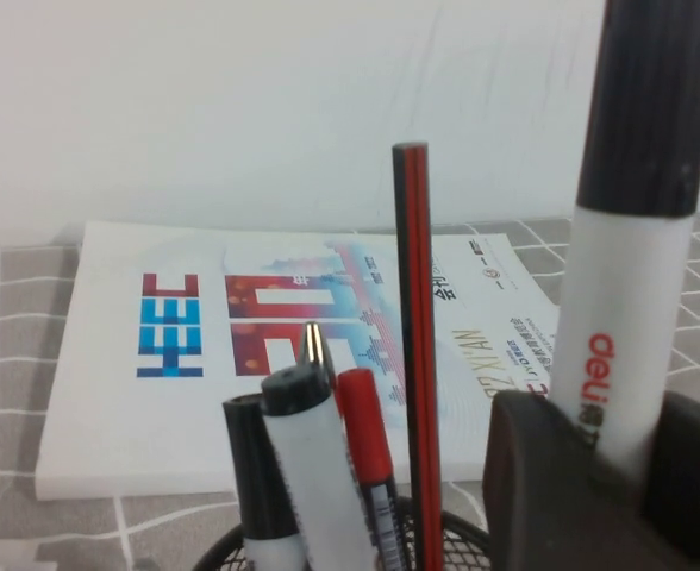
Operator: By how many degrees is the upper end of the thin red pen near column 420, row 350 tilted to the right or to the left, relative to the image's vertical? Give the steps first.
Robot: Ends: upper column 410, row 143; lower column 432, row 570
Result: Left by 3°
